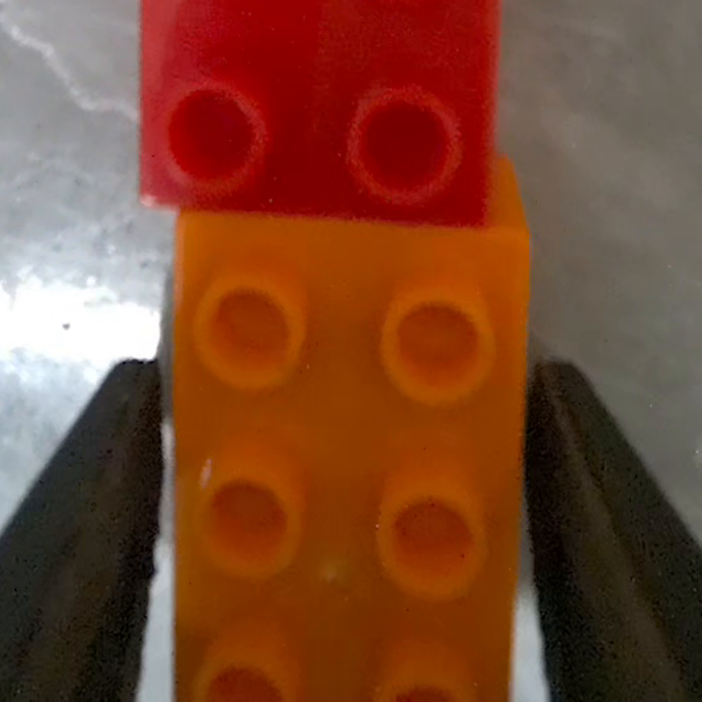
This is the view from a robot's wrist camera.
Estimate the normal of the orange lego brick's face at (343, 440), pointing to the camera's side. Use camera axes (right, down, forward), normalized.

x=0.00, y=0.49, z=-0.87

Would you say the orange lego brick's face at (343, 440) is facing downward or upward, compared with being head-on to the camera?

down

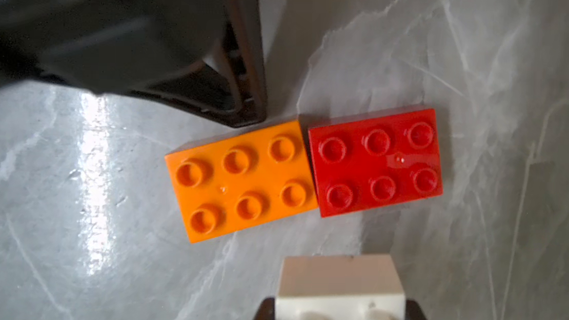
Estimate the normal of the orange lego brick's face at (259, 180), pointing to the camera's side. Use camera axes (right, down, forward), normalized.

x=-0.03, y=0.21, z=-0.98

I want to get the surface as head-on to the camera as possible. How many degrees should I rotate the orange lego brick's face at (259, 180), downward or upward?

turn it up by 15 deg

